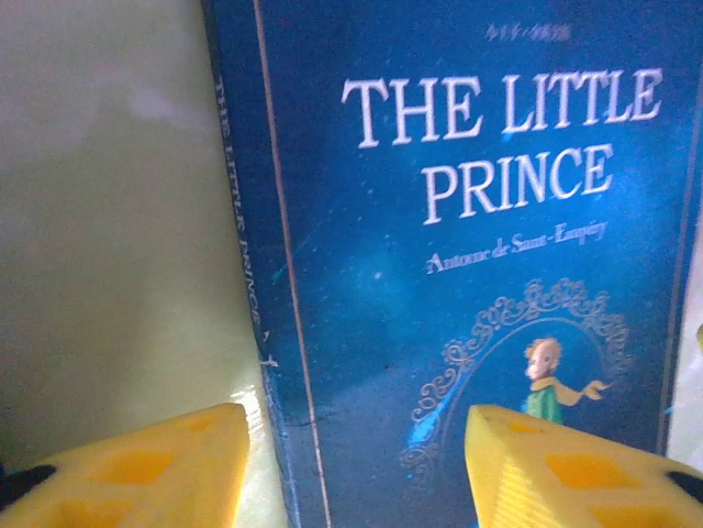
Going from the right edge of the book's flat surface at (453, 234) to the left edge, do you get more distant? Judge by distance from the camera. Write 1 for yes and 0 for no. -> 0
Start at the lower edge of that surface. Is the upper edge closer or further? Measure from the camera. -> Closer.
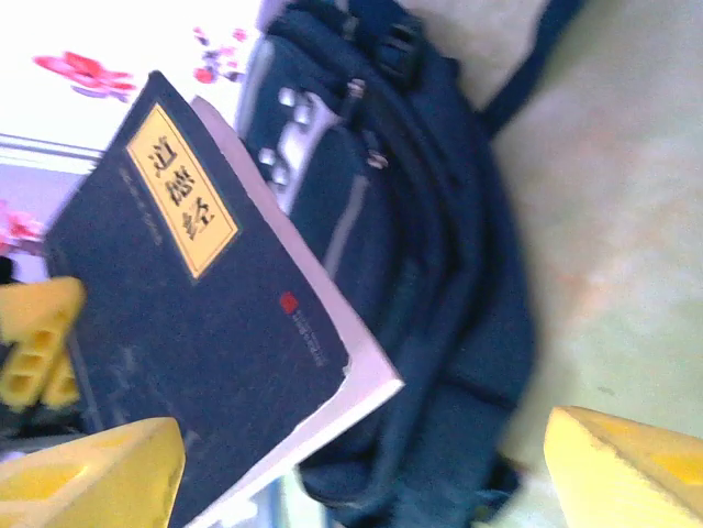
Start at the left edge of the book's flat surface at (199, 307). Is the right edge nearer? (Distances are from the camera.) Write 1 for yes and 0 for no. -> 1
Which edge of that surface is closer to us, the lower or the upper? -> Lower.
